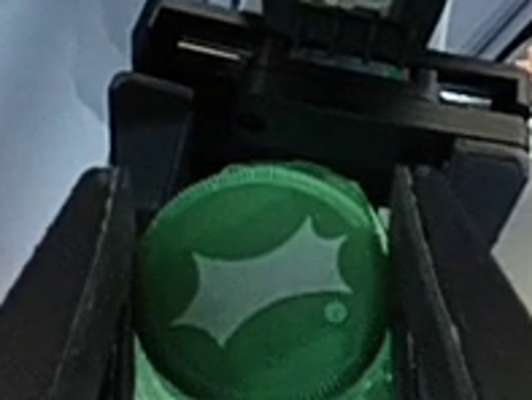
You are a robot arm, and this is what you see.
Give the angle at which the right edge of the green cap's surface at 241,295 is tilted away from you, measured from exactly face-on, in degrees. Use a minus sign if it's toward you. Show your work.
Normal (right, down, forward): x=-0.10, y=0.04, z=-0.99
Result: -7
